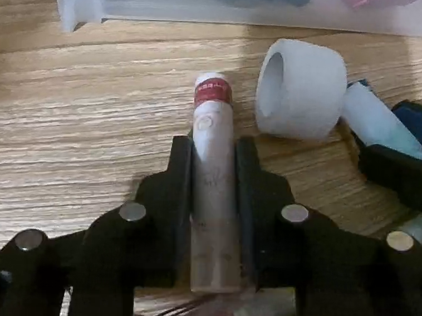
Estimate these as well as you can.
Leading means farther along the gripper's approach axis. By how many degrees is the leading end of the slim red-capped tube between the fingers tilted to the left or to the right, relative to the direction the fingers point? 0°
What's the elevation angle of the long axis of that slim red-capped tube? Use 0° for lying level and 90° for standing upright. 12°
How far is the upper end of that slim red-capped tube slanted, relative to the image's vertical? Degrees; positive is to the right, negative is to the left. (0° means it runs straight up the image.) 0
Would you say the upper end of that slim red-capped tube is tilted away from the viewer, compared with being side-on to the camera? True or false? true
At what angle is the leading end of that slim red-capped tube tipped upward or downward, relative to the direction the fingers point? 29° up
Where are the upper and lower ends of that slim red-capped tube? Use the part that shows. 213,73 and 214,292
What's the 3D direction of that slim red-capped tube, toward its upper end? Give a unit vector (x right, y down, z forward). x=0.00, y=-0.87, z=0.49
